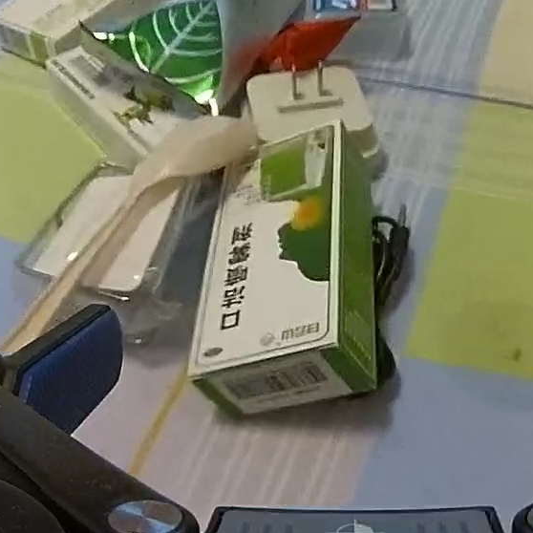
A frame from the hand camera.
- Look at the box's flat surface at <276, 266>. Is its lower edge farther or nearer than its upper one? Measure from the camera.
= nearer
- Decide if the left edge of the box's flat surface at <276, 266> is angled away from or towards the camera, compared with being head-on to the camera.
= away from the camera
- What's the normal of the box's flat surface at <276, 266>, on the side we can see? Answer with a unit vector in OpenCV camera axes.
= (-0.43, -0.62, -0.66)
